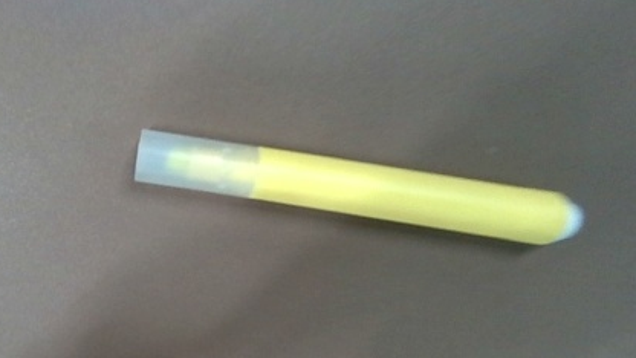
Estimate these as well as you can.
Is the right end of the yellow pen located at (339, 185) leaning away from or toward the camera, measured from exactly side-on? Away.
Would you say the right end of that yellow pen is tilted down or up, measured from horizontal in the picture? Down.
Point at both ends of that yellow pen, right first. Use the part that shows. (581, 226) and (137, 152)
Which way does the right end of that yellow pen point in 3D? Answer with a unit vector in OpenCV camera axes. [0.95, 0.18, 0.24]
